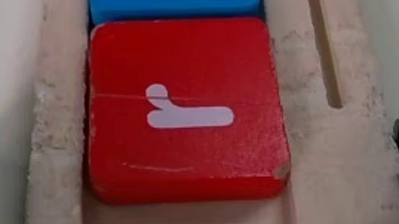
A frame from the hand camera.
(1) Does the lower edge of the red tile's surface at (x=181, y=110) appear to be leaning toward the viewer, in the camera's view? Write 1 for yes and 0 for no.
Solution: 1
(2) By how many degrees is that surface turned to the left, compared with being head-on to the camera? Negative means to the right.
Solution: -3
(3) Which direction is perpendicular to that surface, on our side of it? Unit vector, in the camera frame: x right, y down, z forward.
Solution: (0.08, -0.48, -0.88)
